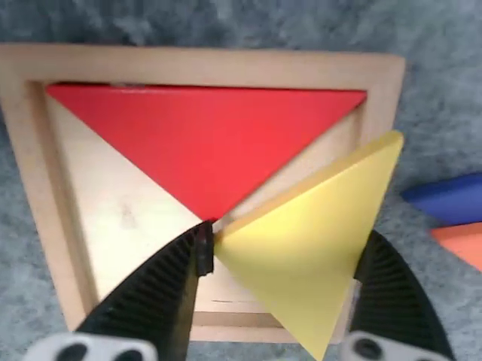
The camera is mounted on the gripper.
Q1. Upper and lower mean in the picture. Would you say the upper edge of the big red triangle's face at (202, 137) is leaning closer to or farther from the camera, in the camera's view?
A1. closer to the camera

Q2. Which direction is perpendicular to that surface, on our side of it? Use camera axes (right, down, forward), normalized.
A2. (0.03, 0.48, -0.88)

